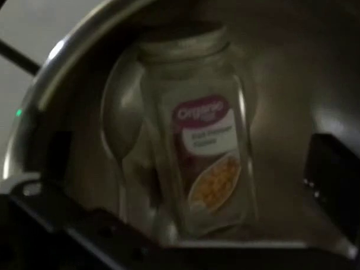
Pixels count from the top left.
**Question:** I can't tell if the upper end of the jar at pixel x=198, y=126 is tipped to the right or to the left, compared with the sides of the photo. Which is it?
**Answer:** to the left

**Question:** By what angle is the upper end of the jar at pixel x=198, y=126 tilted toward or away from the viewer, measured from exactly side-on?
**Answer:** 20° toward the viewer

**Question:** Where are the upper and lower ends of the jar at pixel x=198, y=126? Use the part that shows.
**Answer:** x=182, y=23 and x=216, y=234

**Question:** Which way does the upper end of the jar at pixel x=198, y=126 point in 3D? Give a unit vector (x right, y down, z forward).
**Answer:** x=-0.15, y=-0.93, z=-0.33

